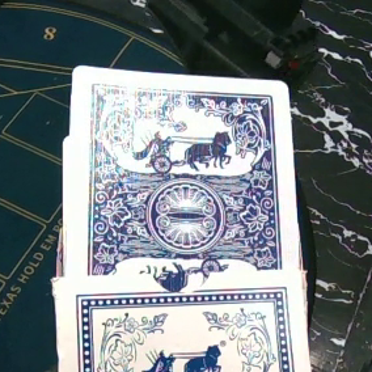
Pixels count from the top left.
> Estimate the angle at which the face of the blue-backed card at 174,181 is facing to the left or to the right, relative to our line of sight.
5° to the right
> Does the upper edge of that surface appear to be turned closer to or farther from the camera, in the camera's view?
farther from the camera
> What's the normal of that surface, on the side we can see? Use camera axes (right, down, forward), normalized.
(0.09, -0.45, -0.89)
